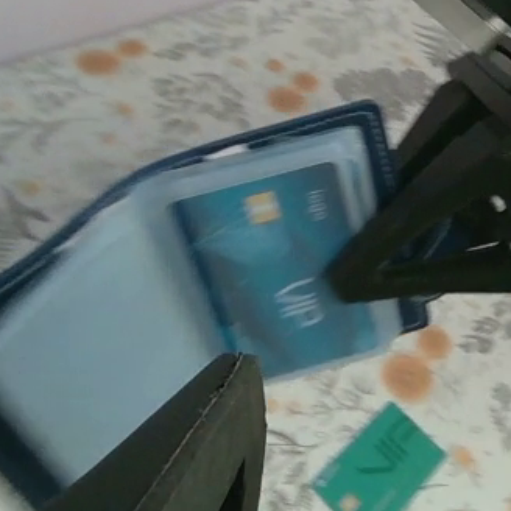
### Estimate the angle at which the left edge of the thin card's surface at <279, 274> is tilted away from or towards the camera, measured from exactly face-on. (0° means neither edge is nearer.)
10 degrees towards

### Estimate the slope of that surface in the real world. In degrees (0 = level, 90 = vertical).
68 degrees

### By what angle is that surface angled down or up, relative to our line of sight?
34 degrees down

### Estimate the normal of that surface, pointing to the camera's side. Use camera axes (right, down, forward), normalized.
x=0.12, y=0.53, z=-0.84

